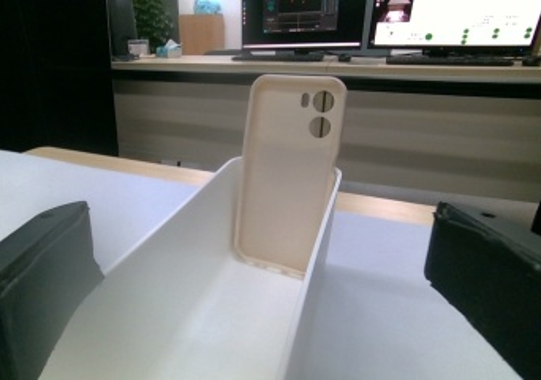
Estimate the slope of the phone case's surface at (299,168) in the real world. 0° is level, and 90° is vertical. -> 74°.
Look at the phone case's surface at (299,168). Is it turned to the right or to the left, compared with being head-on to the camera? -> Left.
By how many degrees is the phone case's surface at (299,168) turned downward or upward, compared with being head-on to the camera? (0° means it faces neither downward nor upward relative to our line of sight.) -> 4° down.
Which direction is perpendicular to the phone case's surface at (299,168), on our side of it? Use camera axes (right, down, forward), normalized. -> x=-0.28, y=0.13, z=-0.95
